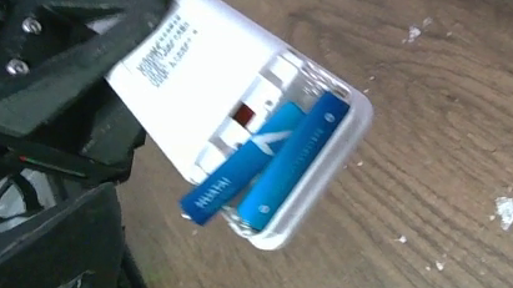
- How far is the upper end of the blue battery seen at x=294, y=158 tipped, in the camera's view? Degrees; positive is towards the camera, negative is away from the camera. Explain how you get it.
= Ends: upper x=338, y=96; lower x=247, y=224
Axis, lower to upper (right, down, forward): x=0.58, y=-0.81, z=-0.12
Result: 6
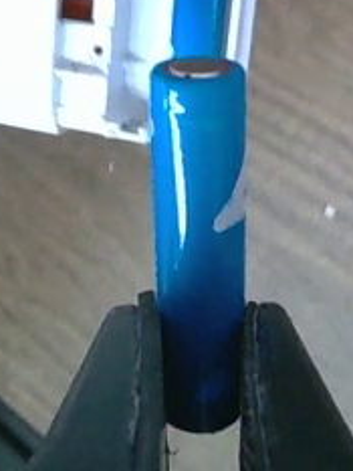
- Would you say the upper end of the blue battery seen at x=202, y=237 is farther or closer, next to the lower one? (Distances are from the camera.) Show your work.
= Ends: upper x=199, y=59; lower x=206, y=431
Axis, lower to upper (right, down, forward): x=-0.03, y=-0.90, z=-0.44
Result: Closer.
